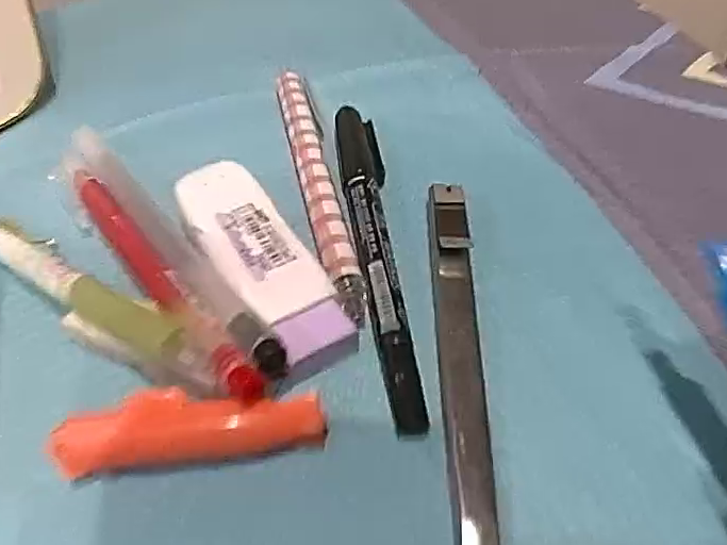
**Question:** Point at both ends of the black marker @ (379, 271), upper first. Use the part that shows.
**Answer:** (348, 106) and (414, 437)

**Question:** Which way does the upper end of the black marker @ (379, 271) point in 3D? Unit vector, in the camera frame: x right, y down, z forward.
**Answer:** x=-0.13, y=-0.72, z=0.68

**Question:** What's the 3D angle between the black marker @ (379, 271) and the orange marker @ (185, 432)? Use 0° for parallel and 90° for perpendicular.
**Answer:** 87°

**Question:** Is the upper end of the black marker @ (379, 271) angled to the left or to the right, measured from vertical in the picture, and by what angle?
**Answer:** to the left by 11°

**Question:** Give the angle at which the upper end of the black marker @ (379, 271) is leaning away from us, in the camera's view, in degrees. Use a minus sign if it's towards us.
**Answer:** 47

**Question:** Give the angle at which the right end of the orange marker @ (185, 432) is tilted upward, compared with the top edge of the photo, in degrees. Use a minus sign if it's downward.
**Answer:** 4

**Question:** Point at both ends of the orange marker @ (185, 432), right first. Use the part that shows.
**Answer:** (326, 422) and (46, 443)

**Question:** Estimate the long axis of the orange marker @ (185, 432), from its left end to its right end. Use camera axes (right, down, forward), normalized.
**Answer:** x=1.00, y=-0.03, z=0.08

